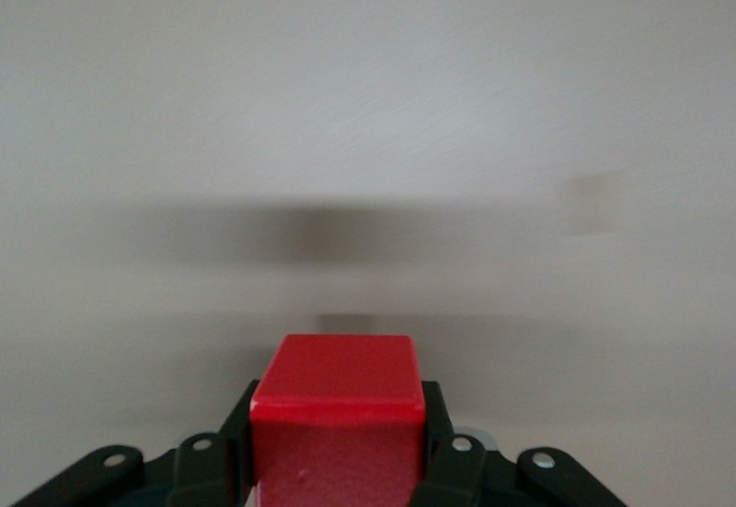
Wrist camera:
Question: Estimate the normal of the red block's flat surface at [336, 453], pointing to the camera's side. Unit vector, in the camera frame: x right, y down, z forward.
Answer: (0.00, 0.20, -0.98)

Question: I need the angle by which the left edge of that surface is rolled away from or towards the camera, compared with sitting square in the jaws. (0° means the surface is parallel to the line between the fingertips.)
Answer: Towards by 1°.

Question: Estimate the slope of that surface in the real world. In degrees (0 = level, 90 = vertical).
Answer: 2°.

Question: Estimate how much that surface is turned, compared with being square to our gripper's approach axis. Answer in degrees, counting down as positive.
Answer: 4

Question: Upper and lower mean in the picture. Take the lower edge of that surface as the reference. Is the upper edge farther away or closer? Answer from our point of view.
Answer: Closer.

